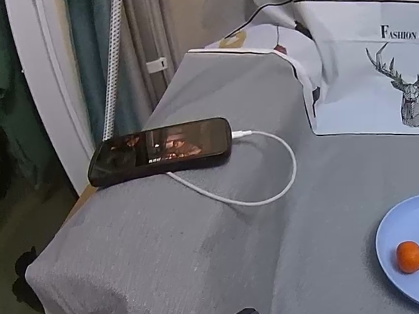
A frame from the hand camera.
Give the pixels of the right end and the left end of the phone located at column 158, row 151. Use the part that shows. column 231, row 138 and column 86, row 168
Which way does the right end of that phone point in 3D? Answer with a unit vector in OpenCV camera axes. x=0.99, y=-0.15, z=-0.05
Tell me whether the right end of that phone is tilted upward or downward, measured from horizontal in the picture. Up
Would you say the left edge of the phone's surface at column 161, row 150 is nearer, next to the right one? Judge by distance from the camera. No
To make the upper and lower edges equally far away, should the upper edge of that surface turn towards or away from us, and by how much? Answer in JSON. {"turn": "towards", "degrees": 56}
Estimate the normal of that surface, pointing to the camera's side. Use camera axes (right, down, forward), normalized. x=-0.16, y=-0.80, z=-0.58
